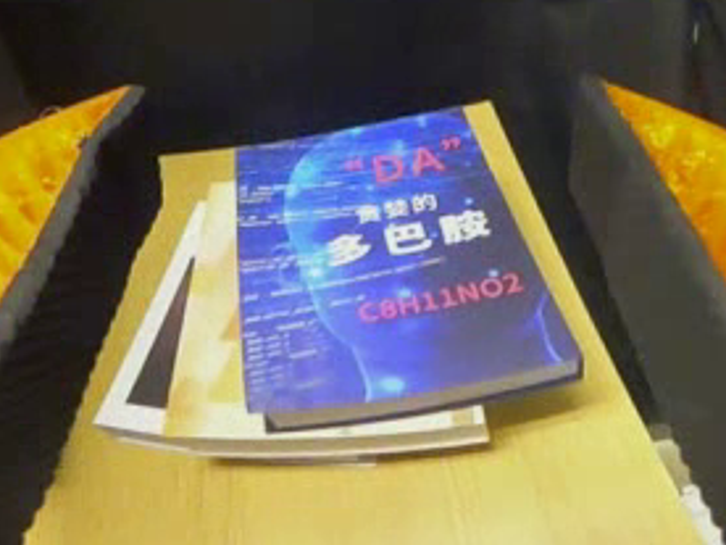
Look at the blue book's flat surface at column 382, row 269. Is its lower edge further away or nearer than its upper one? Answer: nearer
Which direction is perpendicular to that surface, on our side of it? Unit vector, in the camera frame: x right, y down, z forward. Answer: (-0.22, -0.60, -0.77)
